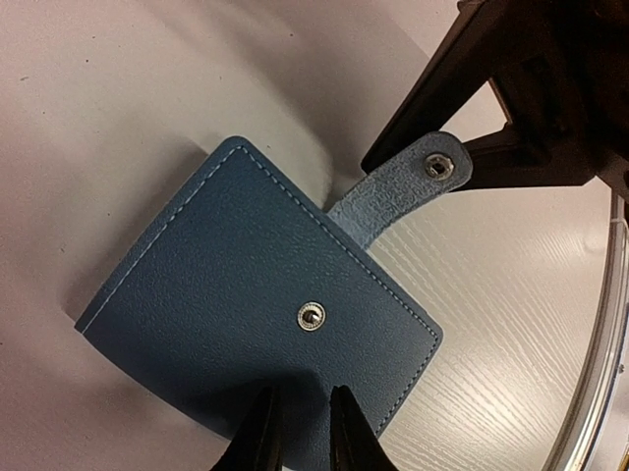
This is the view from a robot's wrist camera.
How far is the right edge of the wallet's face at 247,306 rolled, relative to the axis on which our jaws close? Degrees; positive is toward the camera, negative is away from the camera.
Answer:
-21
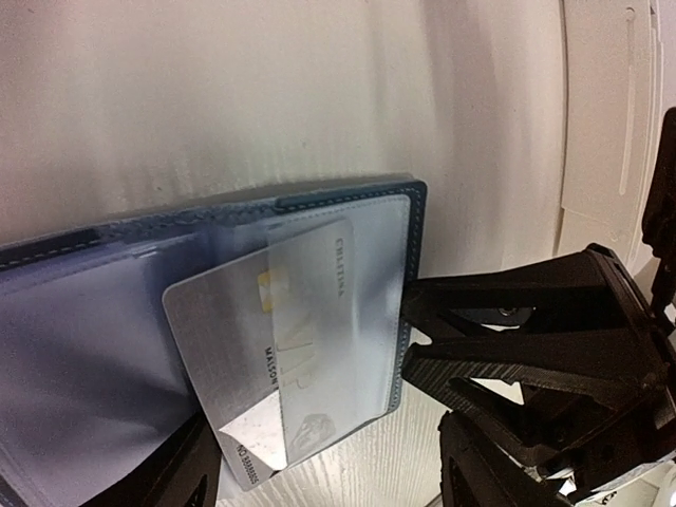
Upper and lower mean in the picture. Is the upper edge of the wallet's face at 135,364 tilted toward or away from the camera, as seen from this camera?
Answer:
Toward.
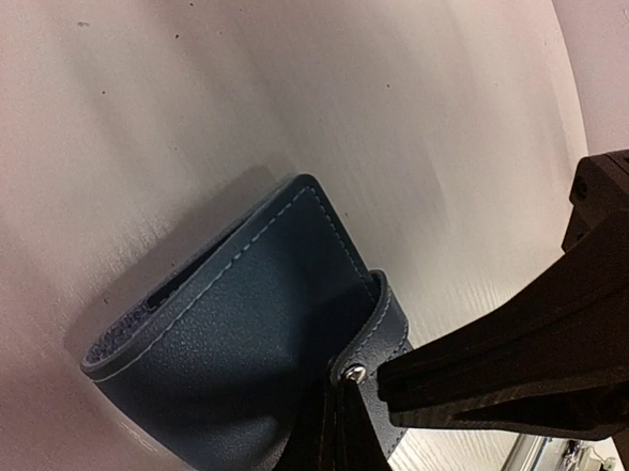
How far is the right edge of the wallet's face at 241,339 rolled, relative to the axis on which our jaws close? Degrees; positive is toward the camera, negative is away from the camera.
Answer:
-40
